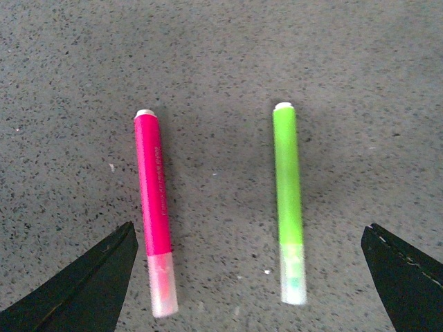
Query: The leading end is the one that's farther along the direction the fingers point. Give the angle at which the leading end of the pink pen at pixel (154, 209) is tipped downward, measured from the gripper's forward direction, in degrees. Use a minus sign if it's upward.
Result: -47
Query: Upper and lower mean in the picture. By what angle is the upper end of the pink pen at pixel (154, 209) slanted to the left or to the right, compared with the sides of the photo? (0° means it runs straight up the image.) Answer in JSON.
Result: {"direction": "left", "degrees": 6}
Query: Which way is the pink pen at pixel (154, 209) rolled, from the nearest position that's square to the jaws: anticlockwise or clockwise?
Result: anticlockwise
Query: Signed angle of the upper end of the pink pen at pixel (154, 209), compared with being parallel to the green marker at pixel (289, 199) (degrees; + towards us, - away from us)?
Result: -3
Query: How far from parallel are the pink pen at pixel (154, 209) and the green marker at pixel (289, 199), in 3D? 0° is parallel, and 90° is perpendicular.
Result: 9 degrees
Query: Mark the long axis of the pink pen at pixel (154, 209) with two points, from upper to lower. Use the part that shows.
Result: (144, 110) and (166, 315)
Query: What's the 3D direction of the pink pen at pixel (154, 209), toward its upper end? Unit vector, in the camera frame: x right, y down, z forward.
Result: (-0.16, -0.96, 0.23)
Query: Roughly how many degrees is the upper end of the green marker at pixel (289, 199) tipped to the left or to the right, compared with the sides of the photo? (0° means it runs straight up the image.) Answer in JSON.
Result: {"direction": "left", "degrees": 3}
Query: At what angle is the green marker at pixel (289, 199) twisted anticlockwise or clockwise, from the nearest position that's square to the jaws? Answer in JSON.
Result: {"direction": "anticlockwise", "degrees": 1}
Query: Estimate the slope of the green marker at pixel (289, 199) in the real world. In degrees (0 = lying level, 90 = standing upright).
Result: 2 degrees
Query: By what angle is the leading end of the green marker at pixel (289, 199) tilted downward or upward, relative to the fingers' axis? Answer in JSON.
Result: {"direction": "up", "degrees": 48}
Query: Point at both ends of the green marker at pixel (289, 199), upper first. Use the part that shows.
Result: (283, 102) and (294, 304)
